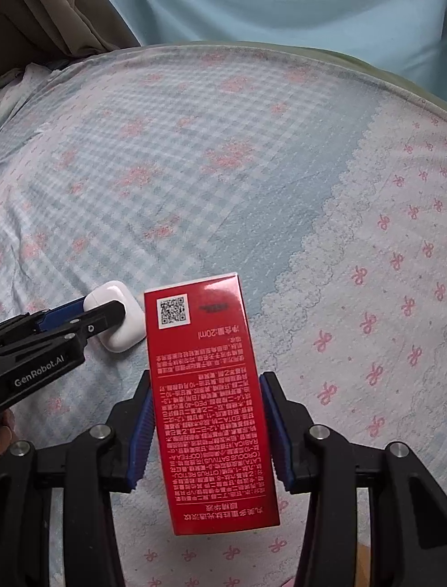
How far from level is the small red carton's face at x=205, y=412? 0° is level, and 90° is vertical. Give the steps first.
Normal (right, down, forward): (-0.10, -0.36, -0.93)
Up: (-0.20, -0.31, -0.93)
Result: 6 degrees

